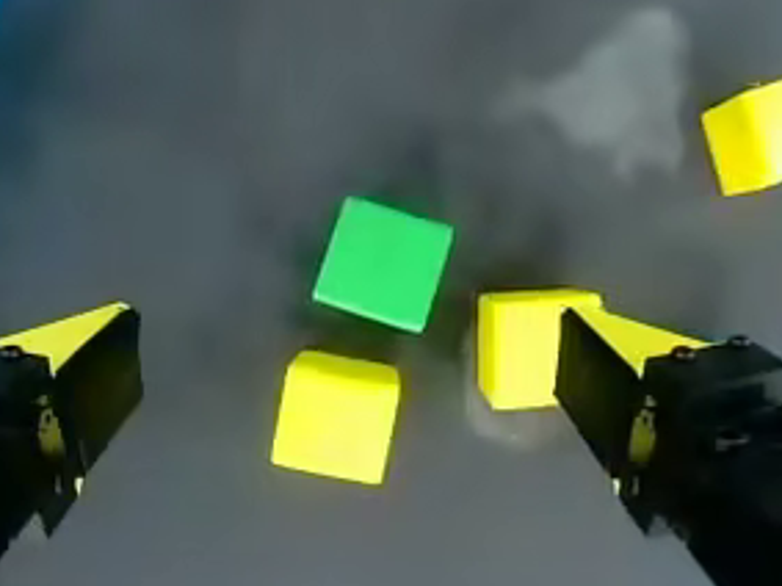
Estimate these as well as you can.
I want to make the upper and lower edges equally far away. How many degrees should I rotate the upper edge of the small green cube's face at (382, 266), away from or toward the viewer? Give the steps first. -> Normal (right, down, forward): [0.01, 0.08, -1.00]
Result: Turn it away from the viewer by 2°.
